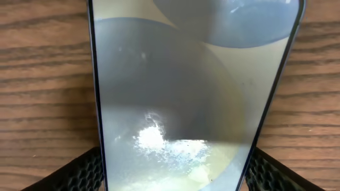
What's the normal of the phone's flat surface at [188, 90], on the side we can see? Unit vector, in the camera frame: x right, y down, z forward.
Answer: x=-0.01, y=0.36, z=-0.93
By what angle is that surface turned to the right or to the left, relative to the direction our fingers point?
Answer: 0°
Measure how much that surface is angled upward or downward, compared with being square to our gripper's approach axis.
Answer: Up by 5°
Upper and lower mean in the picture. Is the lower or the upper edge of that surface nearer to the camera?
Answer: Upper
